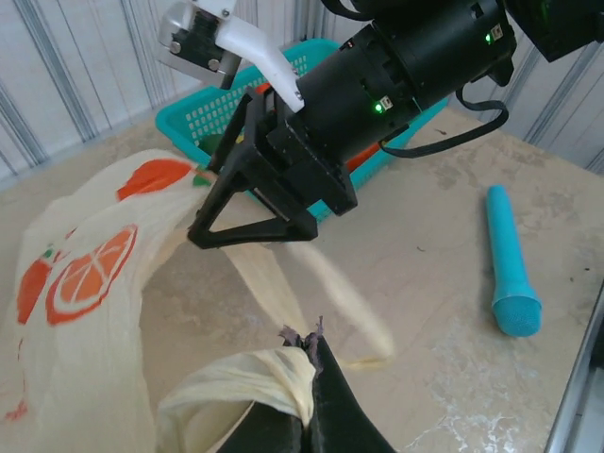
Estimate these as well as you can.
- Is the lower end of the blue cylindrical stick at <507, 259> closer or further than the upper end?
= closer
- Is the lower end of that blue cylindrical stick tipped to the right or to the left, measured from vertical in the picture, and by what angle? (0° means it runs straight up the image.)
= right by 11 deg
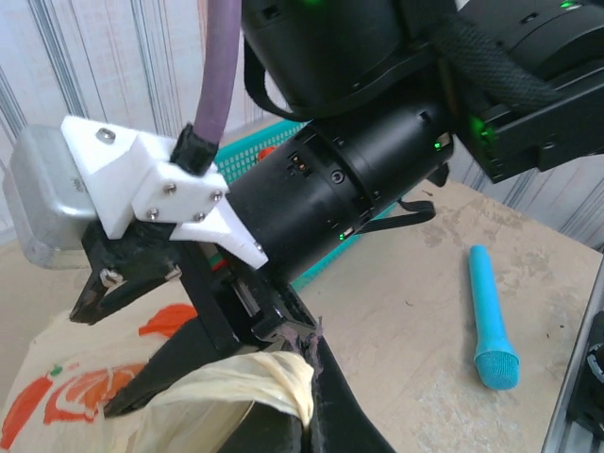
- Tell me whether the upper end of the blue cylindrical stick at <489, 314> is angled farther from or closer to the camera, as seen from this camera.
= farther
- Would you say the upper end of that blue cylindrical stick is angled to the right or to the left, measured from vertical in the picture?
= left
